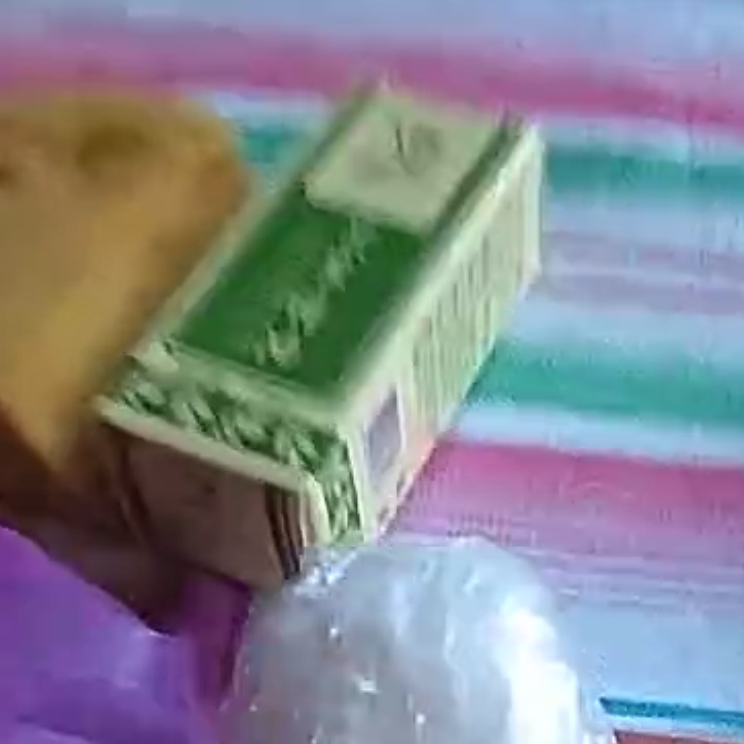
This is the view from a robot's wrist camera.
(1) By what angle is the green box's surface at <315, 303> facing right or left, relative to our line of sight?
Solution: 8 degrees left
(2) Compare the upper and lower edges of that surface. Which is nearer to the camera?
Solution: lower
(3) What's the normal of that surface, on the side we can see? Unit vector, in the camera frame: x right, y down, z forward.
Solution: (-0.07, -0.61, -0.79)
